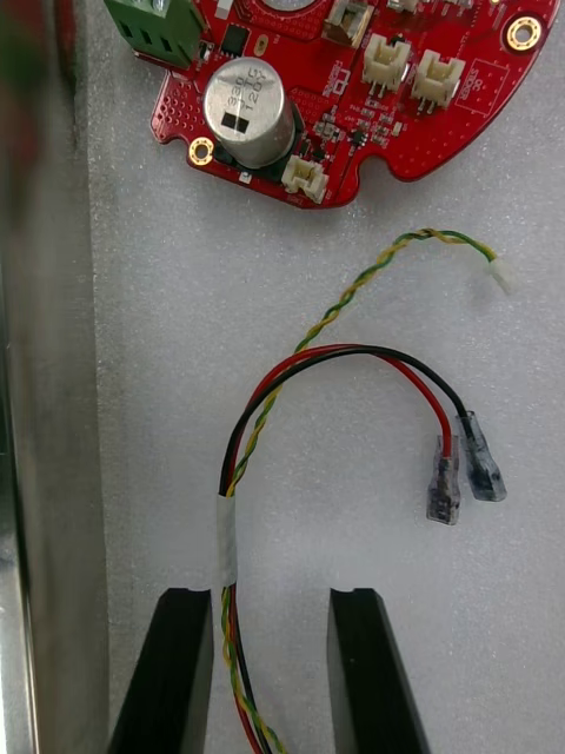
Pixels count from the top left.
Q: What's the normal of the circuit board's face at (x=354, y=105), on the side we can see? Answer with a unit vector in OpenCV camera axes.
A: [-0.18, 0.11, -0.98]
